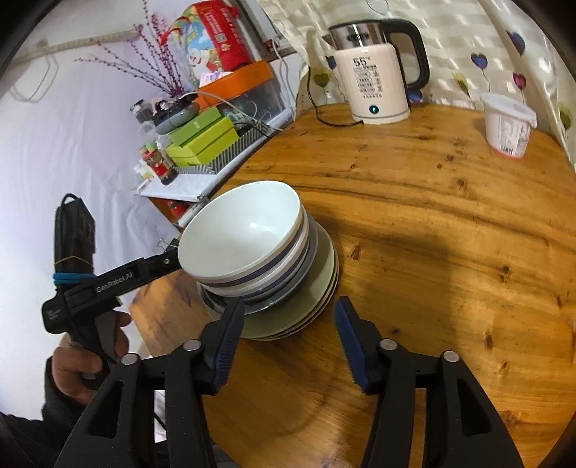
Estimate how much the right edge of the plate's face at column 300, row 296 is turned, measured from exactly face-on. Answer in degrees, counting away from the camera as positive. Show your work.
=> Normal (right, down, forward): x=-0.31, y=-0.62, z=-0.72
Result: -17
